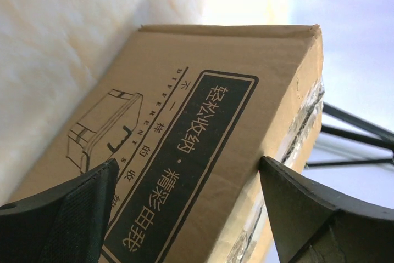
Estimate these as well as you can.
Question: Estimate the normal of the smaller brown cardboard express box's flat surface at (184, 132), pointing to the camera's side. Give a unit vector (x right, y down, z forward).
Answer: [-0.40, -0.46, -0.80]

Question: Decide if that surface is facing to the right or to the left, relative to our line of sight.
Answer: to the left

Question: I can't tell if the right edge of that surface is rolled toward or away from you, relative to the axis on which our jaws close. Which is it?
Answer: toward me

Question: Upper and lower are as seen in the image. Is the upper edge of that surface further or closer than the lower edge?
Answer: further

